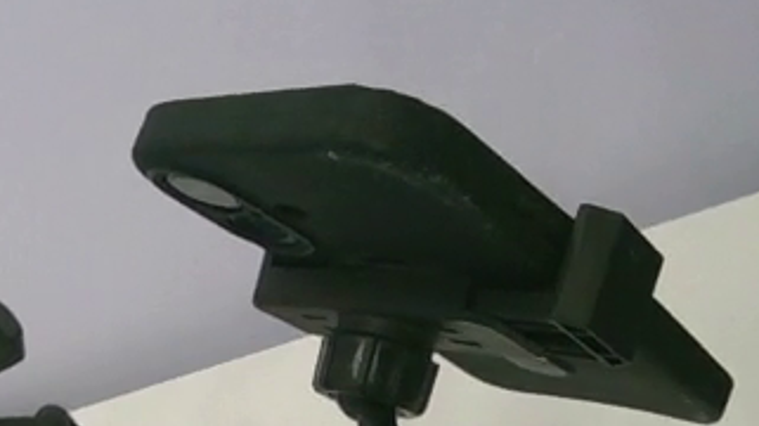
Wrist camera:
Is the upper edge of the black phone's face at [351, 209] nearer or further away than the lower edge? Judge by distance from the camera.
Nearer.

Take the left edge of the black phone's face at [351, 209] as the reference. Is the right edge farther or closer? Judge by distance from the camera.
Closer.

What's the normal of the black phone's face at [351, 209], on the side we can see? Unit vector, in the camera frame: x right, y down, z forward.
[-0.29, 0.88, -0.36]

